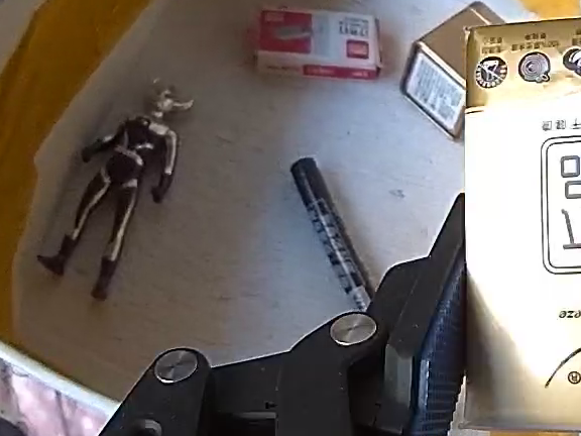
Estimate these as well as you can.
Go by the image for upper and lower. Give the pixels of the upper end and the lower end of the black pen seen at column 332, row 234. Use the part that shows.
column 299, row 158 and column 369, row 308
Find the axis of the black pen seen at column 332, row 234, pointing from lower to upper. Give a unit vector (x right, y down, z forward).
[-0.35, -0.85, 0.39]
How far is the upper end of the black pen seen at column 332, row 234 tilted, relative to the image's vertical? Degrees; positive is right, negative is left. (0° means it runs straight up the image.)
-25
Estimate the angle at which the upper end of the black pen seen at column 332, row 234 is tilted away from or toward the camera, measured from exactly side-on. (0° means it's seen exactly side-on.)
20 degrees away from the camera
